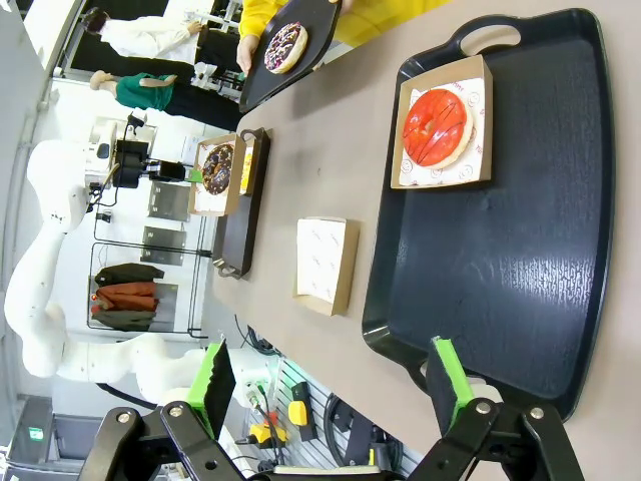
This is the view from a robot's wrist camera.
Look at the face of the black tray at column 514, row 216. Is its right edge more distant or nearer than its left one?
nearer
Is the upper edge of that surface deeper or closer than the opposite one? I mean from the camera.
deeper
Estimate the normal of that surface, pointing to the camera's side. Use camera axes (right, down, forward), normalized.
x=-0.83, y=-0.13, z=-0.54
